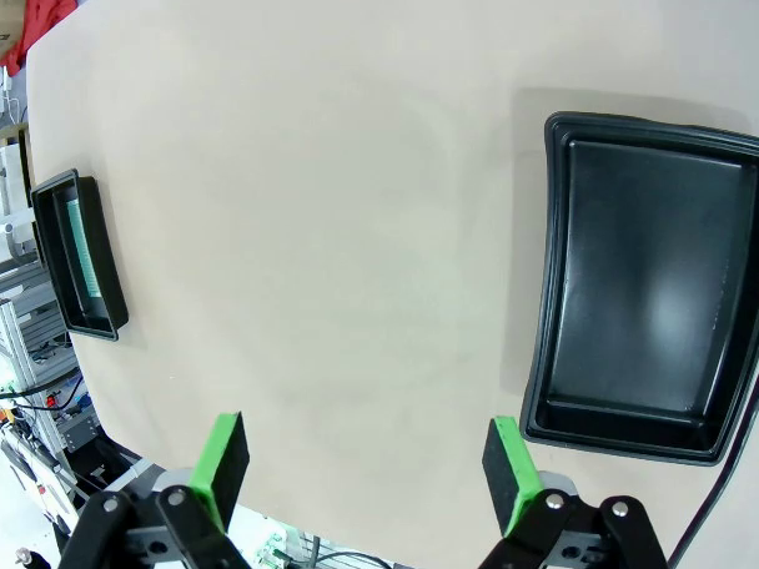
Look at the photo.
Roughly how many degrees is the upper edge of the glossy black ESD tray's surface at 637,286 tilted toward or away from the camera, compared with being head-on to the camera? toward by 18°
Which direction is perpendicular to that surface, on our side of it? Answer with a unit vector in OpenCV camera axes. x=-0.40, y=0.31, z=-0.86
